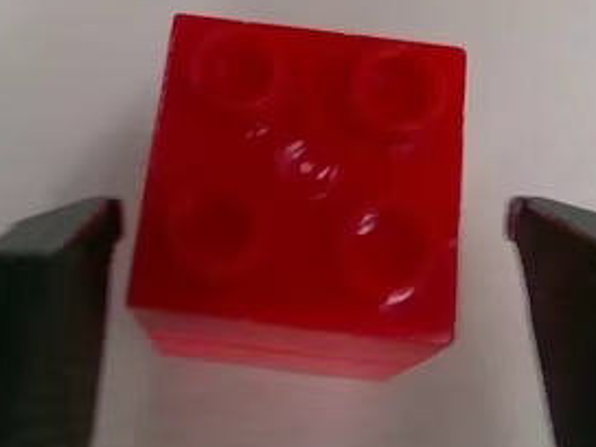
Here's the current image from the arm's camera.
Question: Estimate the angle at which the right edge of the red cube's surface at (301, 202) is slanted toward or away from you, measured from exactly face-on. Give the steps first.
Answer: Normal (right, down, forward): [0.08, -0.20, -0.98]
Result: away by 5°

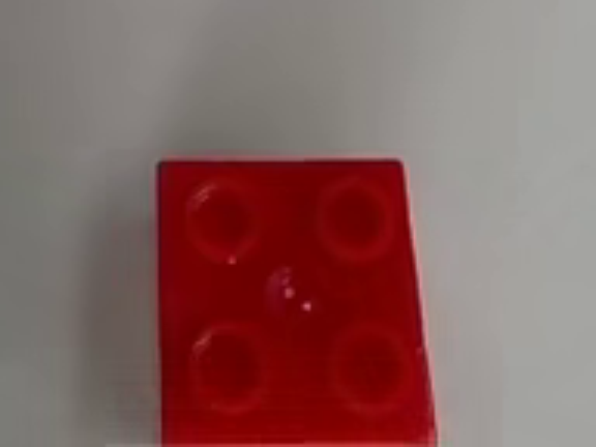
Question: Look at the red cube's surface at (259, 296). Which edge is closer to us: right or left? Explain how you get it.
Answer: Normal (right, down, forward): [0.17, -0.09, -0.98]
Result: left

